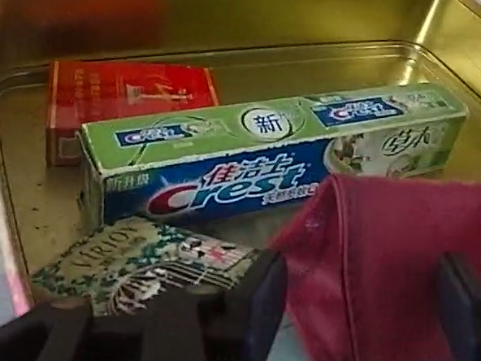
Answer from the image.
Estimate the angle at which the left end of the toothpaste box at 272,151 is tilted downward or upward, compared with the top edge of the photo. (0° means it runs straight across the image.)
Down by 10 degrees
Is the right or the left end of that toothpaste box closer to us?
Left
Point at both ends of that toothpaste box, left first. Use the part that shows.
78,184 and 467,116
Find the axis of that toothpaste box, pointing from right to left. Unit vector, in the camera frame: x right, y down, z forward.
x=-0.90, y=0.18, z=-0.40
